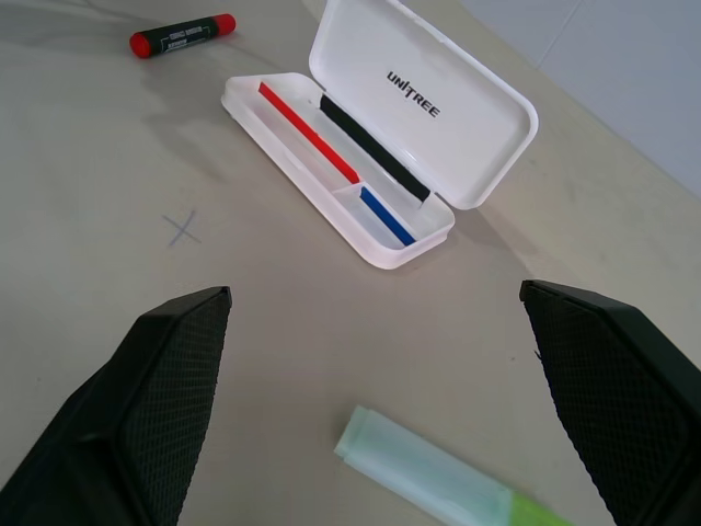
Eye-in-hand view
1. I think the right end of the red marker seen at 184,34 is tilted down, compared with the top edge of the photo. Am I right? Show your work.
Ends: right 235,20; left 131,49
Result: No.
